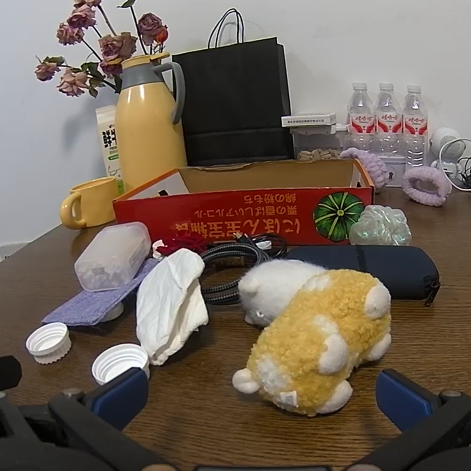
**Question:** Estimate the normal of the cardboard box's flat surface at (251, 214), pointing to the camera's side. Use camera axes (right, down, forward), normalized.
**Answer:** (-0.22, 0.39, -0.89)

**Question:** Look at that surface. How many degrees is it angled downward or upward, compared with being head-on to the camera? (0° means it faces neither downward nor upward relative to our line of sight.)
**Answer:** Down by 20 deg

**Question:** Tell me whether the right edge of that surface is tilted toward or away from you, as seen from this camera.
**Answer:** Toward

